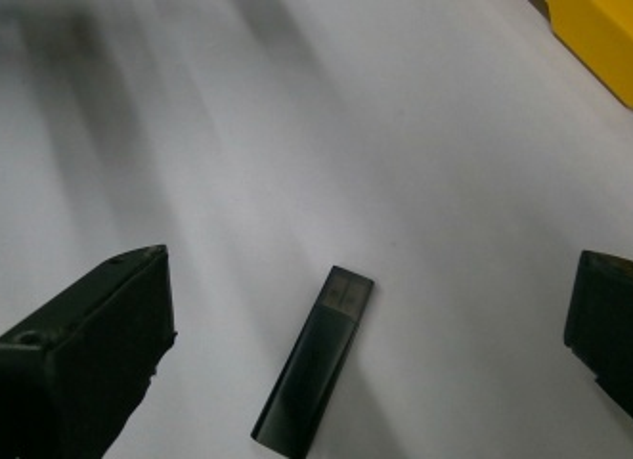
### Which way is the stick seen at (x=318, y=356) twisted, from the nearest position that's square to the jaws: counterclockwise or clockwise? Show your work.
Ends: upper (x=356, y=272); lower (x=275, y=451)
Axis, lower to upper (right, down, forward): (0.42, -0.84, 0.34)
Fingers: (0.02, -0.31, 0.95)
Result: Clockwise.

